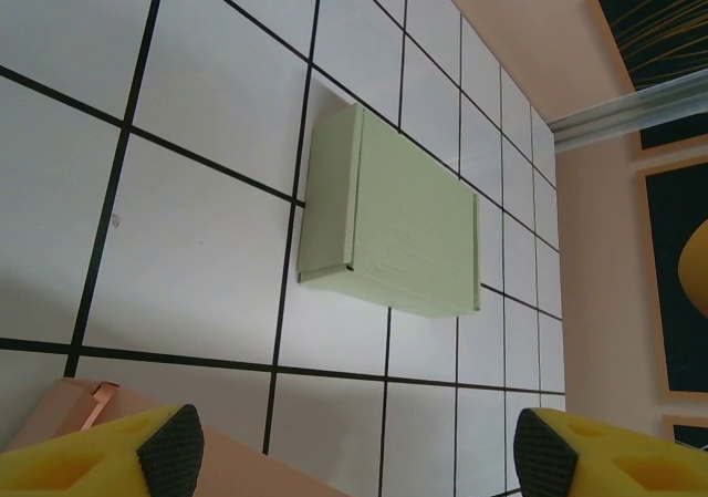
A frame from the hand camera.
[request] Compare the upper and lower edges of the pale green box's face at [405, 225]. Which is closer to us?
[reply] lower
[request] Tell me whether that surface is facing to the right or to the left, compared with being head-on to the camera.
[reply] right
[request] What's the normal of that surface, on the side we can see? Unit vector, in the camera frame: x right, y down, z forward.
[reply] (0.74, -0.15, -0.66)
